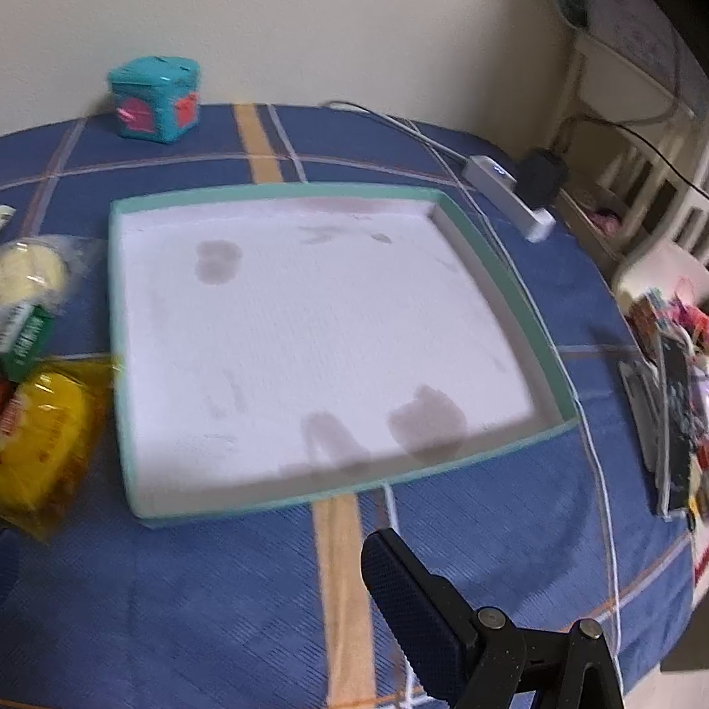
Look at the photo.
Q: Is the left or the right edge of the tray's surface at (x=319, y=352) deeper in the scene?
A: Right.
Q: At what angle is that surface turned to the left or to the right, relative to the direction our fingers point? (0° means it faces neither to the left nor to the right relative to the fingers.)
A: Left by 4°.
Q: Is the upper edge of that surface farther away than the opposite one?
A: Yes.
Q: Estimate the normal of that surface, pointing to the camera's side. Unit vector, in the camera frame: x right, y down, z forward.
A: [0.29, -0.54, -0.79]
